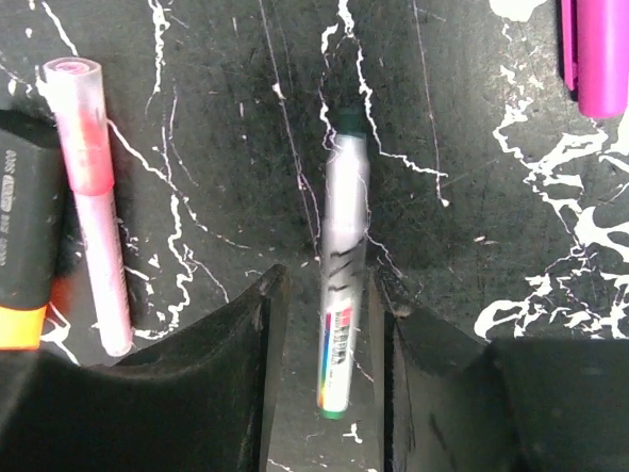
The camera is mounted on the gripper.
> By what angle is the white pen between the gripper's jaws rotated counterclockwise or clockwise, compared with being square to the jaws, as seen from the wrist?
4 degrees CW.
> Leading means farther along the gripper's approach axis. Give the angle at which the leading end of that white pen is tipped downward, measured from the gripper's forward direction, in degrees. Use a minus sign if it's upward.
-70
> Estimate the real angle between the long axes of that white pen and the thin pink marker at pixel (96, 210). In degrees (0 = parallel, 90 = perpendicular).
10 degrees.
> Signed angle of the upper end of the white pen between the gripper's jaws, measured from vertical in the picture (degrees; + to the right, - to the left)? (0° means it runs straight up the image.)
4
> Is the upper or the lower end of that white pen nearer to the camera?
Upper.
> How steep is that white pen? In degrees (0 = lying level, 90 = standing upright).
5 degrees.
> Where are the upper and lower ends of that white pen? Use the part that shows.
(354, 110) and (332, 418)
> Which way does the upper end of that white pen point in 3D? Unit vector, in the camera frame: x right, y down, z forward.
x=0.03, y=-0.85, z=-0.53
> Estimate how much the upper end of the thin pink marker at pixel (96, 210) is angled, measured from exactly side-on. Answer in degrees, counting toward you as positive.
40
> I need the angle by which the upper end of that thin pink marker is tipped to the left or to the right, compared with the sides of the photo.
9 degrees left.
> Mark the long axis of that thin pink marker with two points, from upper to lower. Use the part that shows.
(72, 57) and (120, 355)
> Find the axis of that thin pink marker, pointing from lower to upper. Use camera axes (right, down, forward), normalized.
x=0.14, y=-0.77, z=-0.62
